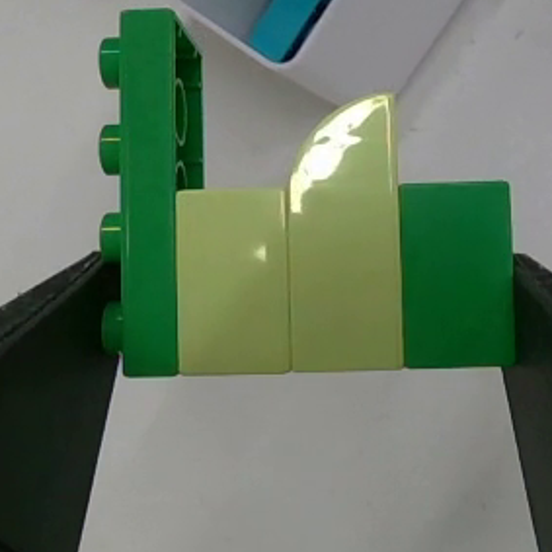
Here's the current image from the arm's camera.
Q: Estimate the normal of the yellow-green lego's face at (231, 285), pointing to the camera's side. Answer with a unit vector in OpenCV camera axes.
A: [-0.12, -0.02, -0.99]
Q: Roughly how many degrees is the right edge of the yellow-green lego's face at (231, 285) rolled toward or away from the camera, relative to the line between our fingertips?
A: 2° toward the camera.
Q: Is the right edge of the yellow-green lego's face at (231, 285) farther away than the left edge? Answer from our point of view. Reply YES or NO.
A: NO
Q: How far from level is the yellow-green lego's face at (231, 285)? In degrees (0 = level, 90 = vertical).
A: 28°.
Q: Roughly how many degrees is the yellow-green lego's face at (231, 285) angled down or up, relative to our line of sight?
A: 1° up.
